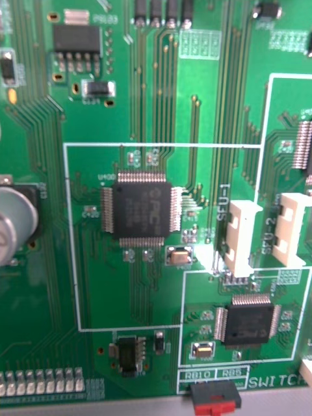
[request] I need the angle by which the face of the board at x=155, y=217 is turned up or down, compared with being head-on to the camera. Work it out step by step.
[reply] Normal (right, down, forward): [0.09, 0.28, -0.96]
Result: down by 18 degrees
